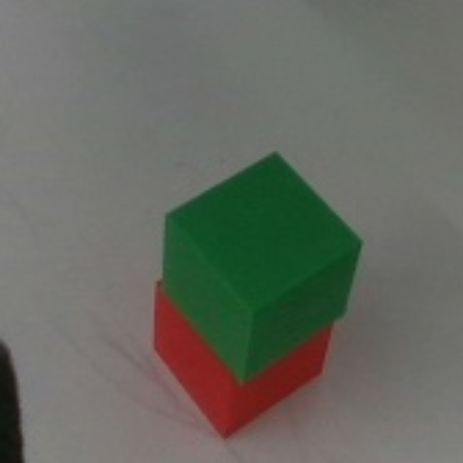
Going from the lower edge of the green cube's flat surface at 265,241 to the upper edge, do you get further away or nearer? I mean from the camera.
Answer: further away
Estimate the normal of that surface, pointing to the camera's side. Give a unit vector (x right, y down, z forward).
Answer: (0.04, -0.51, -0.86)
